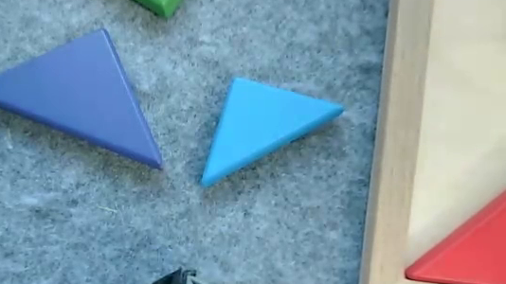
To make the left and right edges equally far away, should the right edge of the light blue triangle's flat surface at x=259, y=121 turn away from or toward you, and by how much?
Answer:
Turn it 4 degrees toward me.
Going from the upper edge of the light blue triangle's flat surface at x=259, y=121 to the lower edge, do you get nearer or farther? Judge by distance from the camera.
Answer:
Nearer.
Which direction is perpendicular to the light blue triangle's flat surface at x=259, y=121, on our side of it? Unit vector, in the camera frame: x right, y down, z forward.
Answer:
(0.05, -0.21, -0.98)
